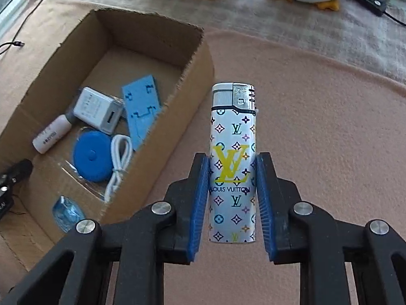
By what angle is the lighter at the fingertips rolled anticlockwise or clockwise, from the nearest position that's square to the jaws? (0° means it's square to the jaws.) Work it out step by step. Ends: upper (233, 82); lower (230, 242)
Axis, lower to upper (right, down, forward): [0.04, -0.99, 0.09]
Fingers: [0.10, -0.47, 0.88]
Result: 1 degree clockwise
